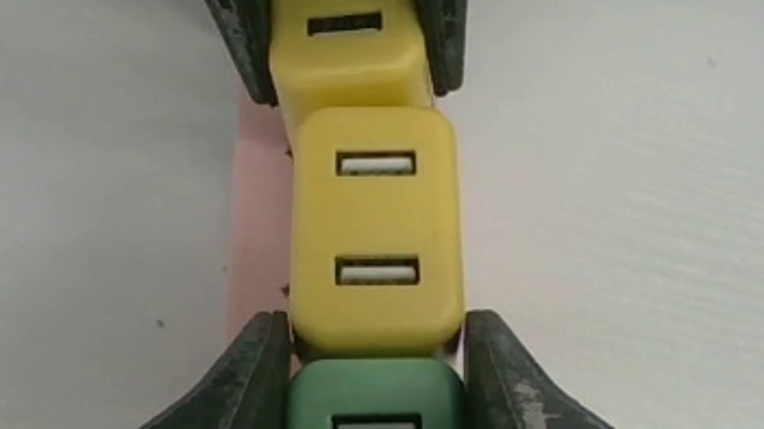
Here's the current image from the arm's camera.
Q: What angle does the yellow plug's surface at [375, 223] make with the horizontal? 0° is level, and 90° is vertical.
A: 3°
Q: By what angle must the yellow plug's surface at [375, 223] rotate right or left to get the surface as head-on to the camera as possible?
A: turn it right by 2°
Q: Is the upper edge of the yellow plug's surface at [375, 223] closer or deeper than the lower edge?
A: deeper
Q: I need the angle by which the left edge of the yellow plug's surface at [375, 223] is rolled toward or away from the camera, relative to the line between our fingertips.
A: 0°
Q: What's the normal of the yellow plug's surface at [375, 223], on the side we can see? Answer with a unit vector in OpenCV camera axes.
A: (-0.02, -0.45, -0.90)
